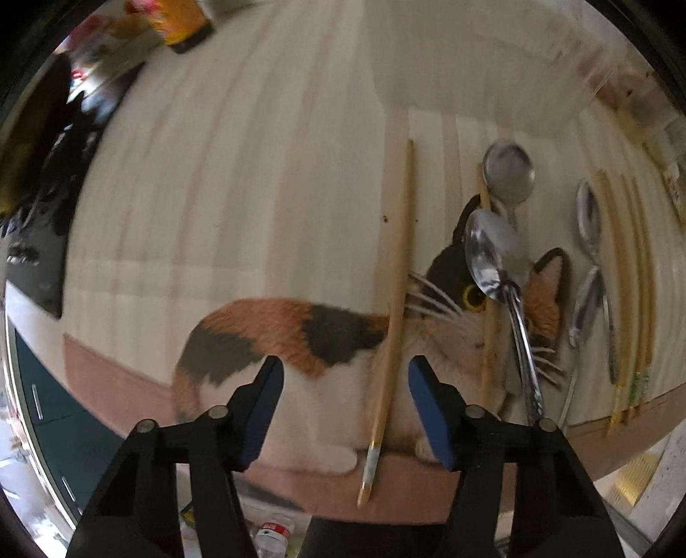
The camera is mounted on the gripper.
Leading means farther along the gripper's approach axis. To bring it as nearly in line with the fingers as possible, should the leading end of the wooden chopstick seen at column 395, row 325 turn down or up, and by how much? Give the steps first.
Ends: upper column 408, row 139; lower column 362, row 507
Axis, lower to upper (right, down, forward): [0.12, -0.99, 0.09]
Fingers: [-0.01, -0.22, 0.98]
Result: Turn it down by 72°.
